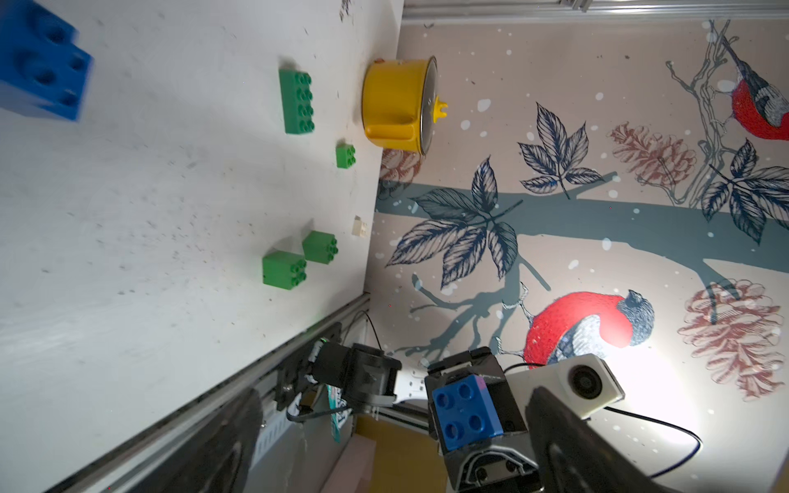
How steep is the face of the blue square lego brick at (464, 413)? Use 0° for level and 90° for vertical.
74 deg.
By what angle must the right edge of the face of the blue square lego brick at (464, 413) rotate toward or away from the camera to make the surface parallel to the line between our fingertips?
Turn it away from the camera by 23 deg.
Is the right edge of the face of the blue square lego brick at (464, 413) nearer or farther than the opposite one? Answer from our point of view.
Nearer.
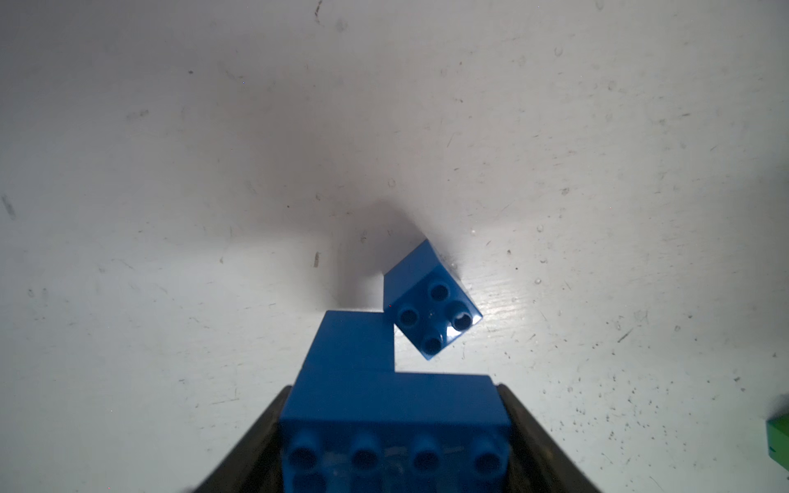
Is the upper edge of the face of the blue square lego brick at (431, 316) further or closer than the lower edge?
Closer.
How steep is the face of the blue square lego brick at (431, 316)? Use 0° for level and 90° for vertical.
5 deg.
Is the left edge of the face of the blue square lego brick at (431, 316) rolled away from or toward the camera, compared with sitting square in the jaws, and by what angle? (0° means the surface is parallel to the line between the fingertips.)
Toward the camera by 1 deg.
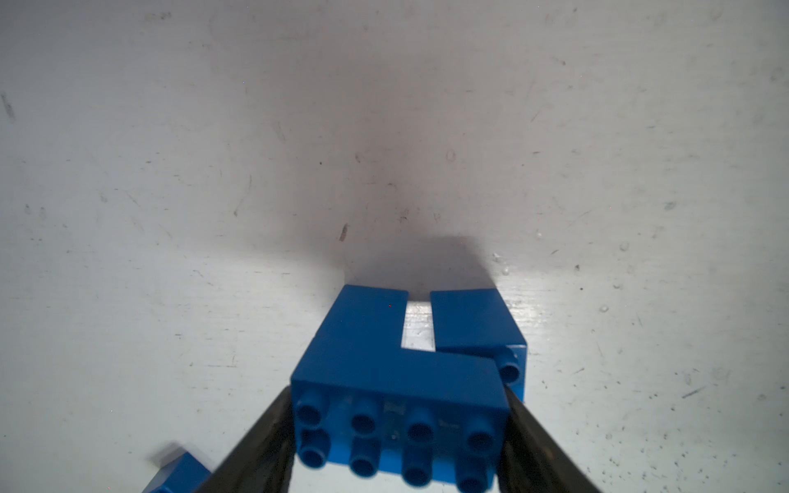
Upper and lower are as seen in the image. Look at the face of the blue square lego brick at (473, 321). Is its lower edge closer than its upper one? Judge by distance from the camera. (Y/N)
Y
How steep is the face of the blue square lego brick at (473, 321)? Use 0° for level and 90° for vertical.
87 deg.
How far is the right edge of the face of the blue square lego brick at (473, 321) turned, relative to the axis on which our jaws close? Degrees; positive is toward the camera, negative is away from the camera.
5
